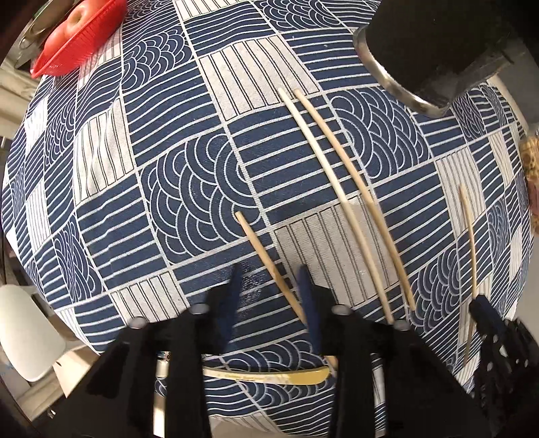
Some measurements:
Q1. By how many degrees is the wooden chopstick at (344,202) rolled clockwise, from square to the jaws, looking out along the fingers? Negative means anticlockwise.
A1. -28

